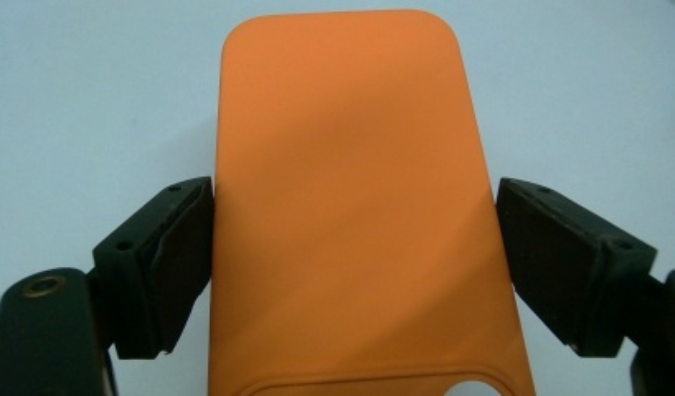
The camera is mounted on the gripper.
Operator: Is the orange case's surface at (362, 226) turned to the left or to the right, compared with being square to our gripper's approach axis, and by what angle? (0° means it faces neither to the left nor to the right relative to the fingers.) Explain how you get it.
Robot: Normal (right, down, forward): [0.07, -0.28, -0.96]
Fingers: [-0.02, -0.30, 0.95]
Result: 4° right
